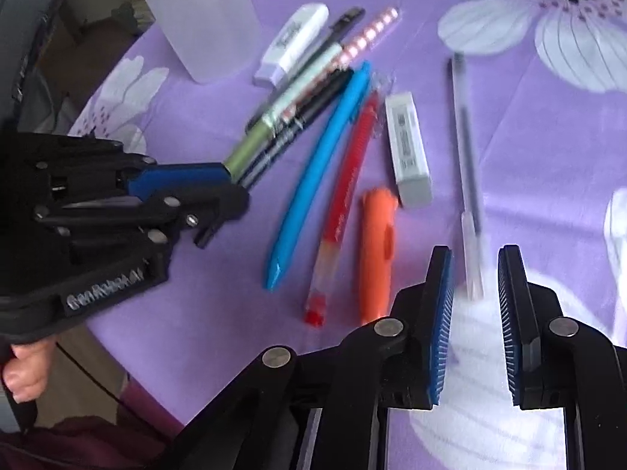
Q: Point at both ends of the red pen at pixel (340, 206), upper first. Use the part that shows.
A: (376, 87) and (313, 326)
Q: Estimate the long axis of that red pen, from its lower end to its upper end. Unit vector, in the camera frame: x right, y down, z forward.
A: (0.27, -0.92, 0.27)
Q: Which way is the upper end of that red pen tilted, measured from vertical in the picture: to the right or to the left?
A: right
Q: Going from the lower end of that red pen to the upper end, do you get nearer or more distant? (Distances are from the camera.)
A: more distant
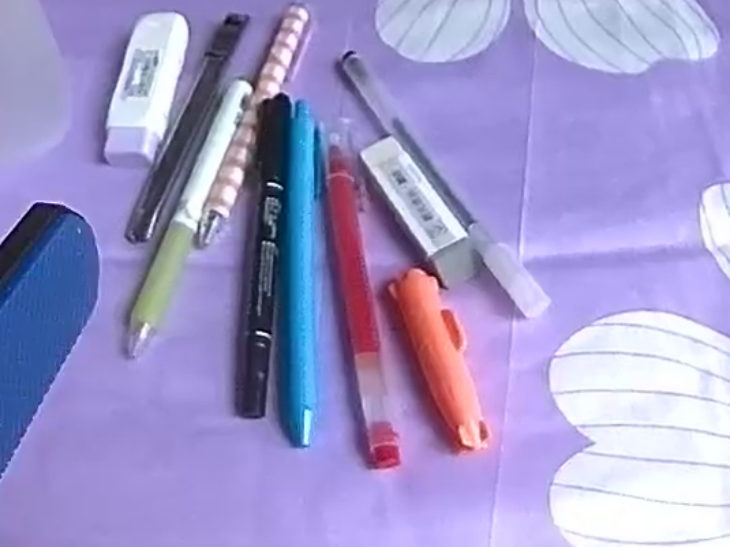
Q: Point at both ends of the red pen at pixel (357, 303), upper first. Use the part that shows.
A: (332, 137) and (385, 468)
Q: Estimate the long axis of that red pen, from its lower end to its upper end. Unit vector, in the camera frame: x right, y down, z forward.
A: (-0.13, -0.85, 0.51)
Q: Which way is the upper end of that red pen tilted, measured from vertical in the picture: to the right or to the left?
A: left
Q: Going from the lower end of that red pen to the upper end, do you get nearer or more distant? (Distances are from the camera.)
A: more distant
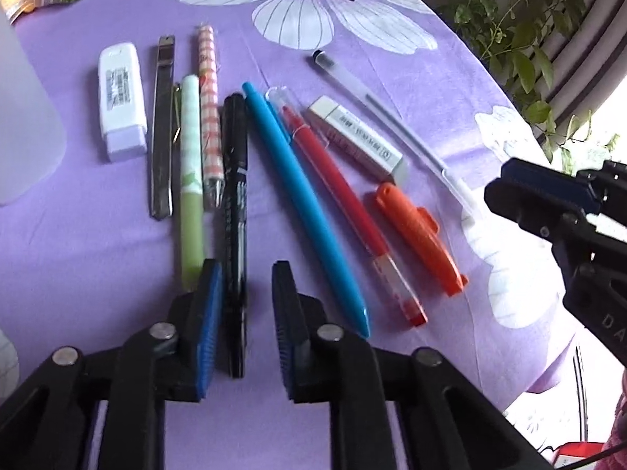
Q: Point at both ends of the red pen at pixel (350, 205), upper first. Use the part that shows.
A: (271, 88) and (419, 326)
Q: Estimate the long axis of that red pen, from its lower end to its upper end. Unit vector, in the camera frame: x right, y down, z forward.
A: (-0.50, -0.86, 0.14)
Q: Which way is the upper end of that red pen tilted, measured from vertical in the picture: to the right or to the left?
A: left
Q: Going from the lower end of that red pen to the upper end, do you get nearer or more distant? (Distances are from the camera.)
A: more distant
